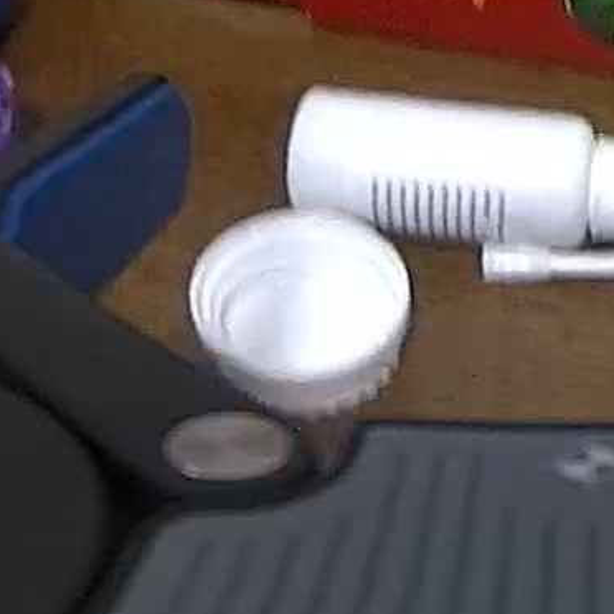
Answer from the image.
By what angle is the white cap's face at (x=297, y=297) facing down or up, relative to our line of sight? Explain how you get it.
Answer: Normal (right, down, forward): [-0.12, -0.56, -0.82]
Result: up by 35 deg
